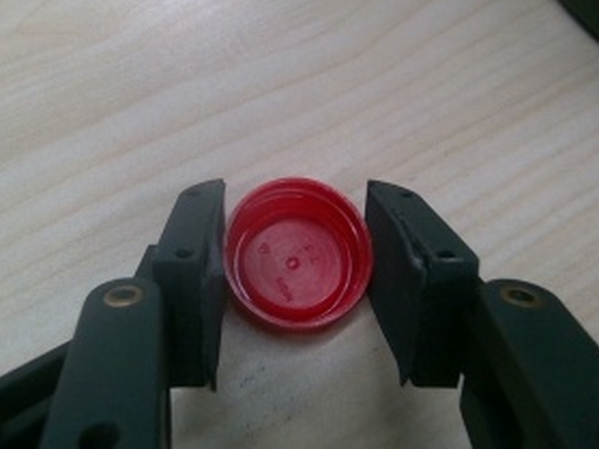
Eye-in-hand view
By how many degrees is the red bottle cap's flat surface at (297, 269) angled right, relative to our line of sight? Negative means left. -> 6
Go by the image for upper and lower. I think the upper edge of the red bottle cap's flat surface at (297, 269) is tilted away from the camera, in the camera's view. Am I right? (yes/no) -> Yes.
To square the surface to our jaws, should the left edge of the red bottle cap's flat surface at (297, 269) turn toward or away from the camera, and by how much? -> 0 degrees.
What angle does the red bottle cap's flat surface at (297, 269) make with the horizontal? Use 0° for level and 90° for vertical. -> 1 degree.
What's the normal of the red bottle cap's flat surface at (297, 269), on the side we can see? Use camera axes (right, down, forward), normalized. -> (0.10, -0.36, -0.93)
